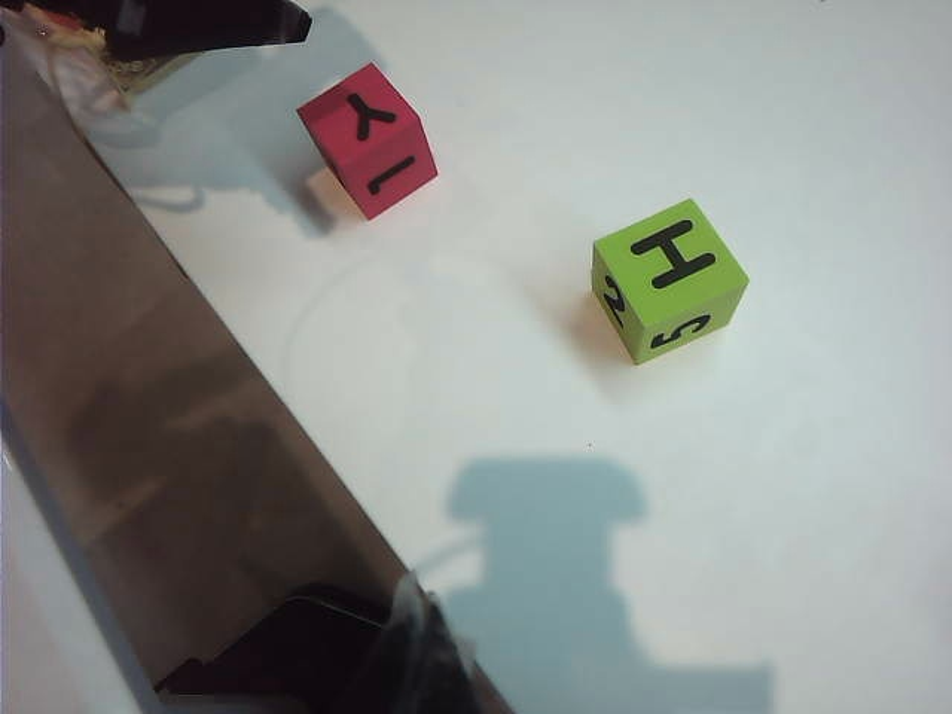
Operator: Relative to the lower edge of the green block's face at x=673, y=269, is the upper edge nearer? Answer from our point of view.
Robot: no
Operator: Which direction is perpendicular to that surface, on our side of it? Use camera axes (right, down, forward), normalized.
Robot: [-0.14, -0.36, -0.92]
